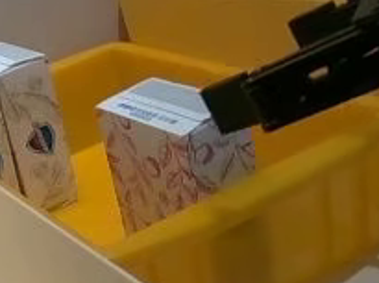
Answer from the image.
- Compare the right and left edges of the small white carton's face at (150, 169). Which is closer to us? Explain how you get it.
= Normal (right, down, forward): x=-0.72, y=0.43, z=-0.55
Result: the right edge
